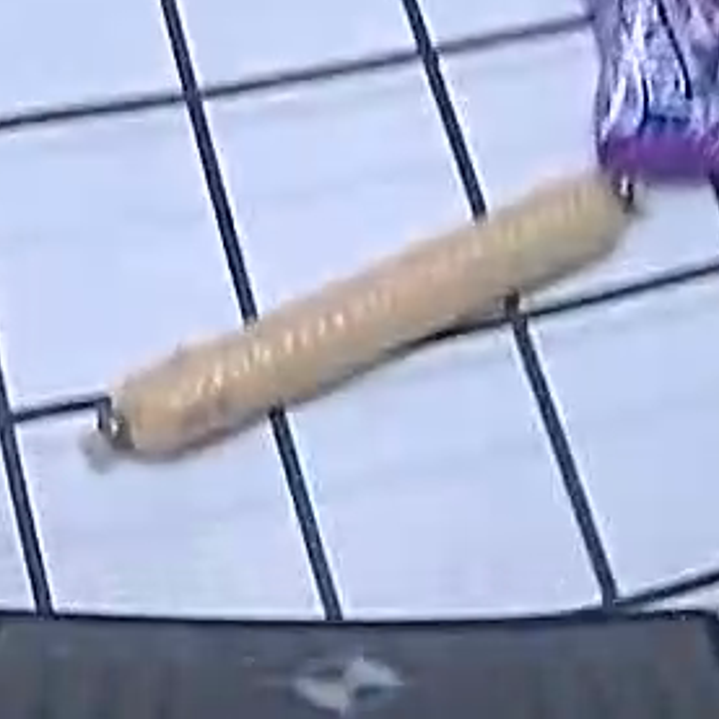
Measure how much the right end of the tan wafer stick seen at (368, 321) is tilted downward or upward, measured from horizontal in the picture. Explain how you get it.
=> Ends: right (645, 189); left (87, 443)
Result: Up by 24°
